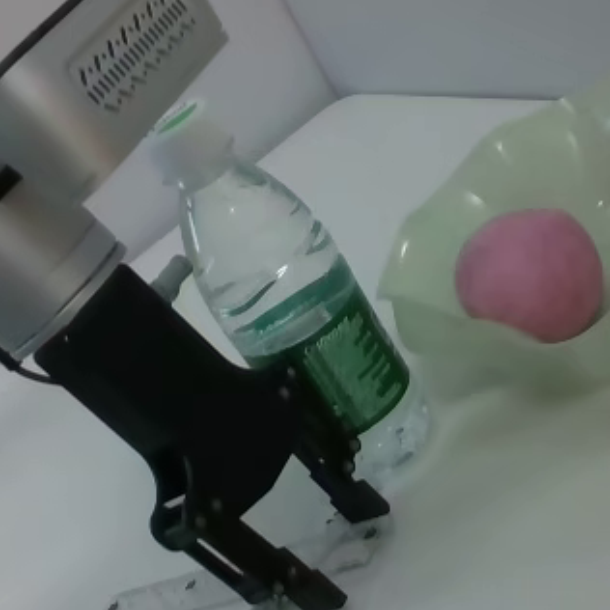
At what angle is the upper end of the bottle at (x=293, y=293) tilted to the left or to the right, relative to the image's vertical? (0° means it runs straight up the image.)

38 degrees left

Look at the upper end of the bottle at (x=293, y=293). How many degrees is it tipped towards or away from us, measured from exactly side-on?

15 degrees towards

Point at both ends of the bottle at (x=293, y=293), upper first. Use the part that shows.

(x=158, y=122) and (x=421, y=455)

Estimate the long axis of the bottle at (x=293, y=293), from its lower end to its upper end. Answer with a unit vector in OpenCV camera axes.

x=-0.60, y=-0.76, z=-0.26

